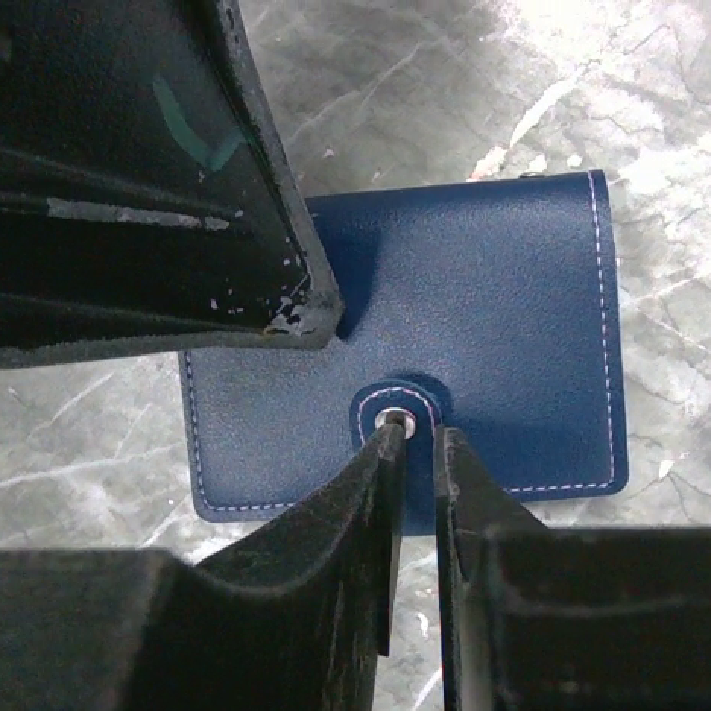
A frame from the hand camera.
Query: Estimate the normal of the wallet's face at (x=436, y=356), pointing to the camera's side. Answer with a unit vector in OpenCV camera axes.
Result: [-0.22, 0.10, -0.97]
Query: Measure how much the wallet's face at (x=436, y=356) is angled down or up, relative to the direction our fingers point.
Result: 44 degrees up
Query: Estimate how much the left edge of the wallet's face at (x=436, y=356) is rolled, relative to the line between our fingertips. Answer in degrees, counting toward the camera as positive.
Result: -5
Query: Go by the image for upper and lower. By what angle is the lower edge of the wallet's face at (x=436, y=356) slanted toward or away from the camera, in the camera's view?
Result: 6 degrees away from the camera
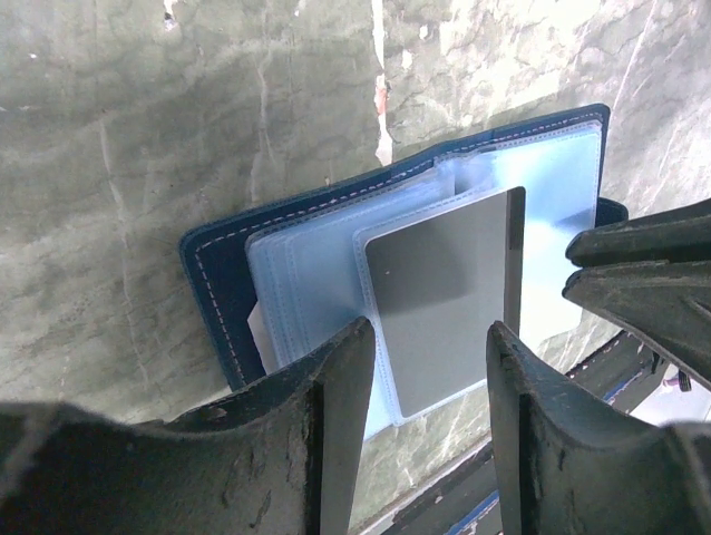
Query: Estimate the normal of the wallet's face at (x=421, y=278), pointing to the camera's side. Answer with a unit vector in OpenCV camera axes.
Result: [0.44, 0.39, -0.81]
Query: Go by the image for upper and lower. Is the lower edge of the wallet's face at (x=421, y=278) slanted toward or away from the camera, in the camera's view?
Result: Away from the camera
